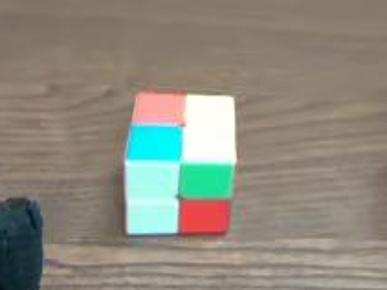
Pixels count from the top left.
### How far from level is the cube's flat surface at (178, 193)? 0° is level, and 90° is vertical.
89°.

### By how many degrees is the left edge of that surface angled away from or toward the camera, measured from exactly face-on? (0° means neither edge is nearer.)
Away by 3°.

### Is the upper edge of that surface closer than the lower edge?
Yes.

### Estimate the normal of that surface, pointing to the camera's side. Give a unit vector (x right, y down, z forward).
[-0.02, 0.68, -0.73]

